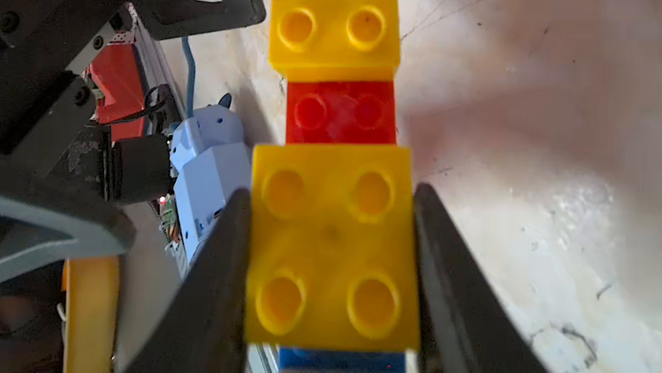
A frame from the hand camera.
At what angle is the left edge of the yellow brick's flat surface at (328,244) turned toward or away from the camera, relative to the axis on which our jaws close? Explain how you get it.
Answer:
Normal (right, down, forward): (-0.04, 0.04, -1.00)
Line between the fingertips: (1.00, 0.00, 0.02)
Result: Away by 3°
